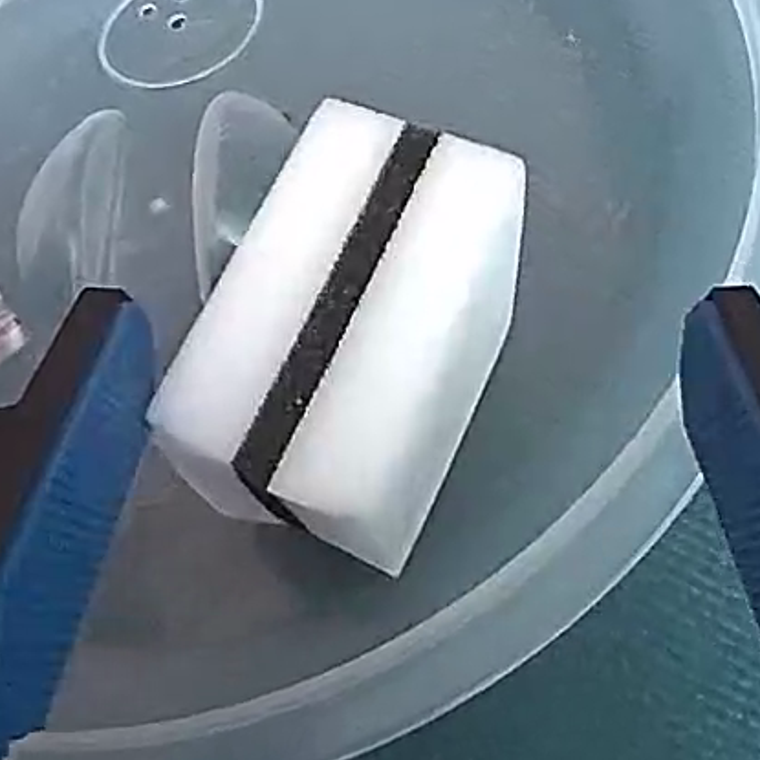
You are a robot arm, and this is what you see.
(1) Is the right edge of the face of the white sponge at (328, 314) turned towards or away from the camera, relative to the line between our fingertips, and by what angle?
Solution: Towards the camera by 6°
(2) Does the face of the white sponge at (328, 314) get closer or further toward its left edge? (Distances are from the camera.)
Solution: Further
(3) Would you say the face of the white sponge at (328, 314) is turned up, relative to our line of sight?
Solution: Yep
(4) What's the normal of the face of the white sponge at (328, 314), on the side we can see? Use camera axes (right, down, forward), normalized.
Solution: (-0.13, -0.39, -0.91)
